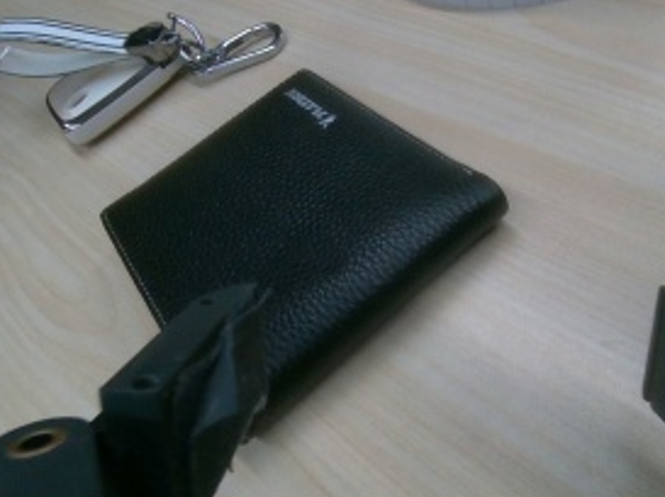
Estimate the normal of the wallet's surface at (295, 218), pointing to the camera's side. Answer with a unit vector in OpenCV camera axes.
(-0.37, -0.54, -0.76)
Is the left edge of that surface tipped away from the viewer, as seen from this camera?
Yes.
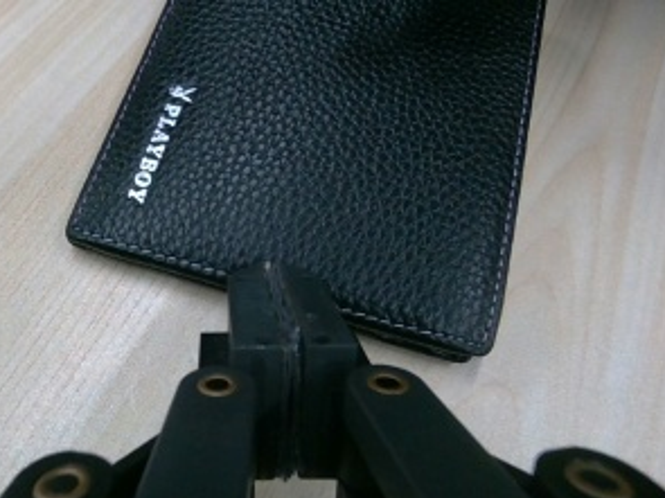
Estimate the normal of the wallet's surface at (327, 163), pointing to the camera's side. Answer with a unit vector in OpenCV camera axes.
(0.19, -0.36, -0.91)
